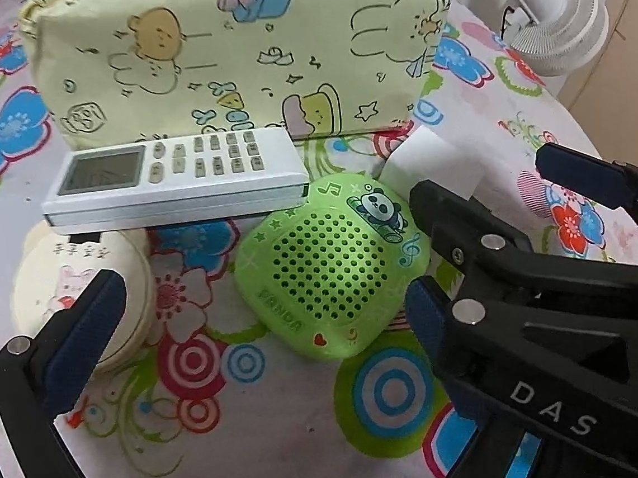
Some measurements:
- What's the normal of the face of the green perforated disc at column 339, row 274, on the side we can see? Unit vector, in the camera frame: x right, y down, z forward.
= [0.17, -0.46, -0.87]
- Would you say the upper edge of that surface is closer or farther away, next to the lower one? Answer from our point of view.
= farther away
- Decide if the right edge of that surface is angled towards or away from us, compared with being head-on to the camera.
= away from us
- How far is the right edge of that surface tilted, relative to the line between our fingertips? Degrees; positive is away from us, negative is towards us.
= 1
